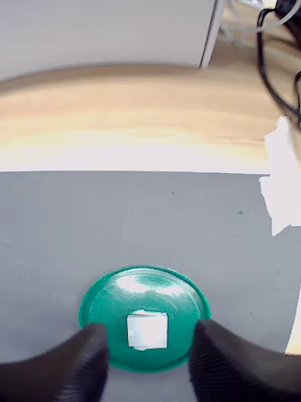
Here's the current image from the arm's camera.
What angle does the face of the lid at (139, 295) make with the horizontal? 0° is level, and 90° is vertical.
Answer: 1°
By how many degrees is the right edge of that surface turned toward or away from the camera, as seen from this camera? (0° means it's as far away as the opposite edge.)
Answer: toward the camera by 3°
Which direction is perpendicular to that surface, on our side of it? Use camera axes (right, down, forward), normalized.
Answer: [-0.02, -0.19, -0.98]
